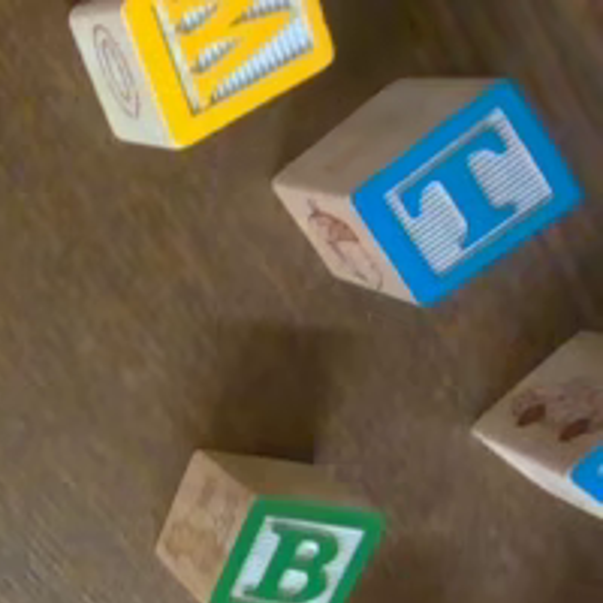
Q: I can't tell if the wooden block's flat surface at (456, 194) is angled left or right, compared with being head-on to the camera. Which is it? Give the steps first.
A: Normal (right, down, forward): x=0.46, y=0.23, z=-0.86
Result: Right.
